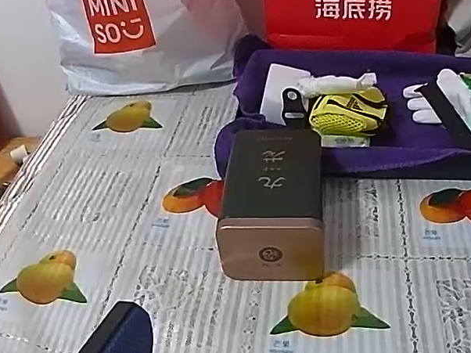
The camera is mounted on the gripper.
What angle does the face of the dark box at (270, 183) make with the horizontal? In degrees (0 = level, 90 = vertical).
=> 1°
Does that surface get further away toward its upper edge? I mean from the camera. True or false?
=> True
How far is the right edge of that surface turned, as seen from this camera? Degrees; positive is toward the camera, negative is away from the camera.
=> 5
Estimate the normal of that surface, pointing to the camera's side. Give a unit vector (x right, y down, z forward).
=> [-0.10, -0.75, -0.66]
